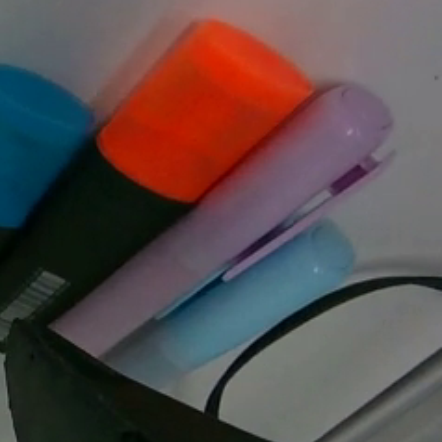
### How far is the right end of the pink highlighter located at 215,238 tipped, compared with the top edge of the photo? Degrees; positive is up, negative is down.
36

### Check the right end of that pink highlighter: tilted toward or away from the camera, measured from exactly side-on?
toward the camera

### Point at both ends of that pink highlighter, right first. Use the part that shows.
392,110 and 66,346

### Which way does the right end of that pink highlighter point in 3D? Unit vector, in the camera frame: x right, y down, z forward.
x=0.71, y=-0.58, z=-0.39

